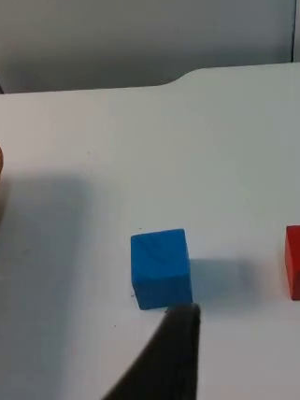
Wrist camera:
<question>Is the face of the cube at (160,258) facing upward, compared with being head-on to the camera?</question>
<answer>Yes</answer>
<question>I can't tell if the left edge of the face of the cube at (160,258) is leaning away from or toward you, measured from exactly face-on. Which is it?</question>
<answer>Away from me</answer>
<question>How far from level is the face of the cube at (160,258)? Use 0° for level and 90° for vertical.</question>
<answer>0°</answer>
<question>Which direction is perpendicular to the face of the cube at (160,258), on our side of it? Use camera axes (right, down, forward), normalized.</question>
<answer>[-0.14, -0.63, -0.76]</answer>
